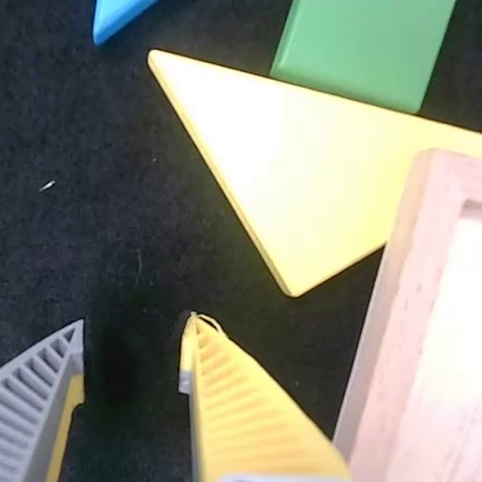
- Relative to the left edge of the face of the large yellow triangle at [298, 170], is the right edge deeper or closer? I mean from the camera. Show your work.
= Normal (right, down, forward): [0.18, 0.03, -0.98]
Result: Deeper
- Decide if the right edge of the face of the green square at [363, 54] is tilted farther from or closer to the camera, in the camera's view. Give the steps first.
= Normal (right, down, forward): [0.19, 0.04, -0.98]
Result: Farther
